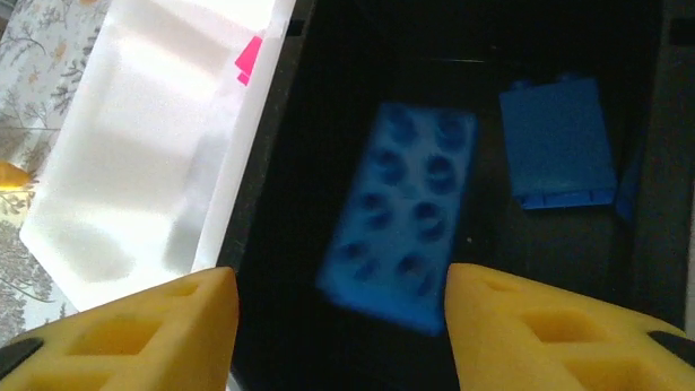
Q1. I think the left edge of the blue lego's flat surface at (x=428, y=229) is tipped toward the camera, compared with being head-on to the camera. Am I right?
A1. no

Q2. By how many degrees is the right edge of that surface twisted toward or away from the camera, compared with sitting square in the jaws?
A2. 27° toward

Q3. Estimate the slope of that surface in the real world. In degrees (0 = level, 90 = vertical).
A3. 1°

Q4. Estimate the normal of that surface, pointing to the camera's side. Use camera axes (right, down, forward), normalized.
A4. x=-0.43, y=-0.17, z=-0.88

